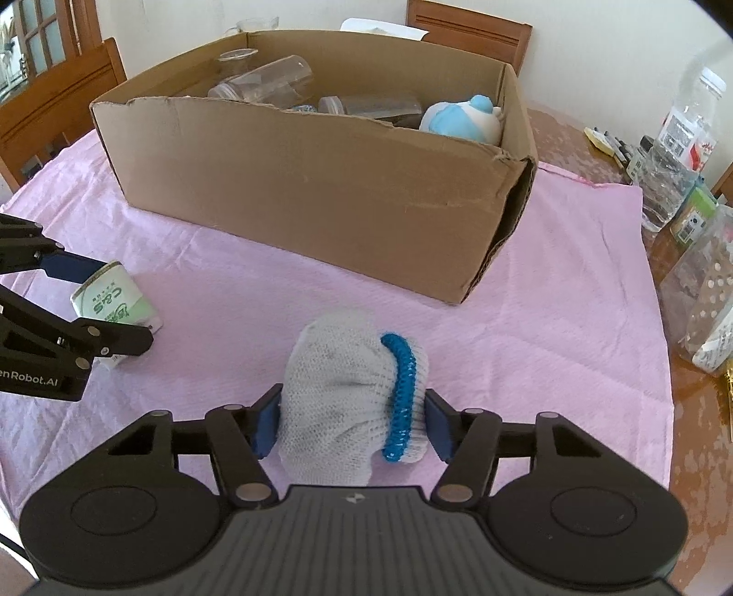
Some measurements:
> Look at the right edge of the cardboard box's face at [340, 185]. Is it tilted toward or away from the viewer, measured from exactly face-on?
toward
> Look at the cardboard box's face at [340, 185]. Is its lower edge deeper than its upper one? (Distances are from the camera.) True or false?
true
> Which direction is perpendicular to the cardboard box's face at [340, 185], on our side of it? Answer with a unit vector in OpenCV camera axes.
x=-0.33, y=0.77, z=-0.55
